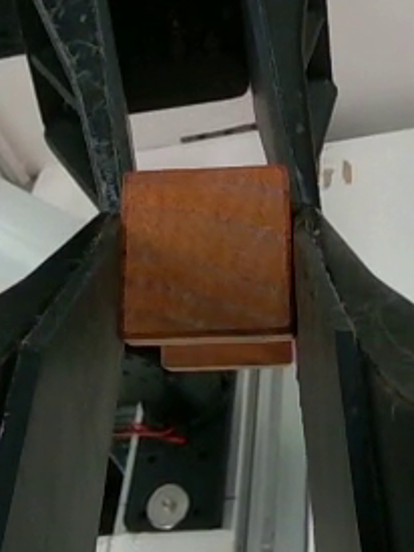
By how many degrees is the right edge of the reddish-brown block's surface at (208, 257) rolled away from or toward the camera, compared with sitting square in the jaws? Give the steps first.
Normal (right, down, forward): [-0.09, -0.16, -0.98]
Line between the fingertips: [1.00, -0.01, -0.05]
Result: Toward the camera by 2 degrees.

